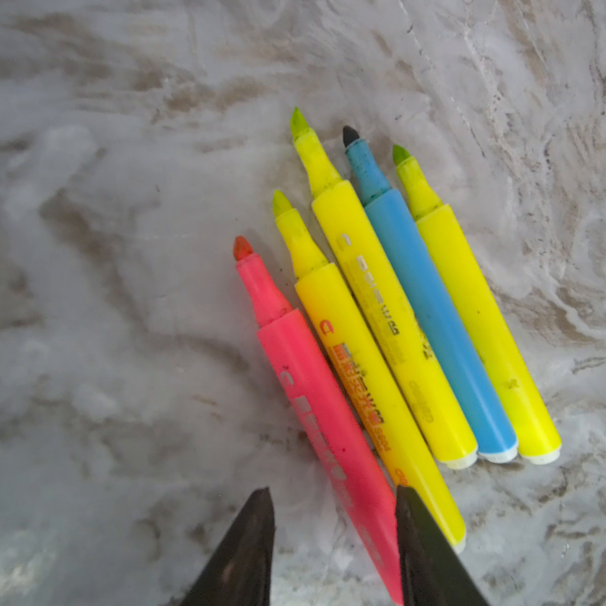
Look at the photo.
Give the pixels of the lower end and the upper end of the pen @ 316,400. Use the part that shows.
412,594 and 236,237

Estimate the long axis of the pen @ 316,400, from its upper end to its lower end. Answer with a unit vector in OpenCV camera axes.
x=0.46, y=0.89, z=-0.04

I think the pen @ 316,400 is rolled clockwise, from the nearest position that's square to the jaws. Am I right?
nope

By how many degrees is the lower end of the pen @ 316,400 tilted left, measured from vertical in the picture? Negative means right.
-26

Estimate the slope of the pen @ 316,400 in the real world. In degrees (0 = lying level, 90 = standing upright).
2°

